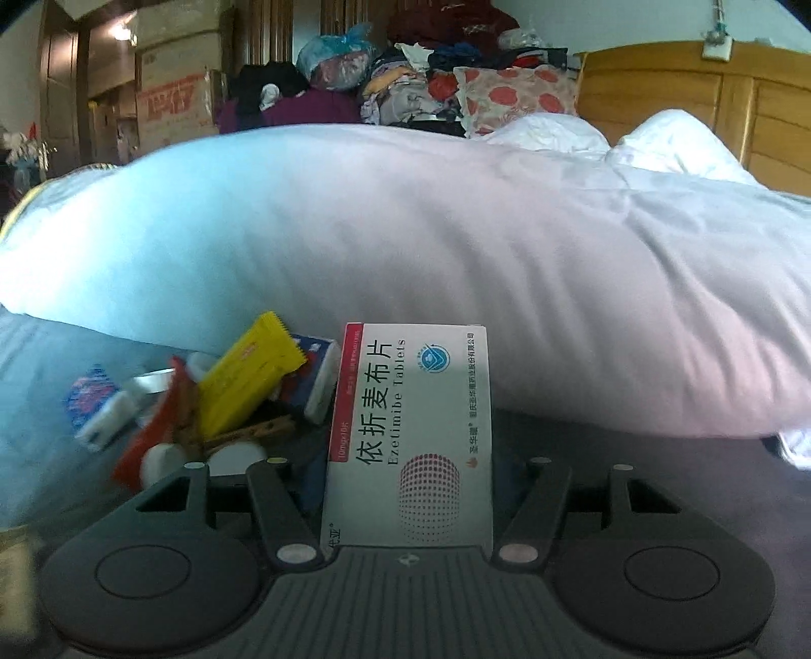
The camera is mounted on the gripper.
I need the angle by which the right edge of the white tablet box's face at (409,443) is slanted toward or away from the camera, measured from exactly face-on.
toward the camera by 2°
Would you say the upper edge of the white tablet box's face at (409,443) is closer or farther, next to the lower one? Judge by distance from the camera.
farther
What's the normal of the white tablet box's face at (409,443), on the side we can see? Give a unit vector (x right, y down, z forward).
(-0.05, -0.49, -0.87)
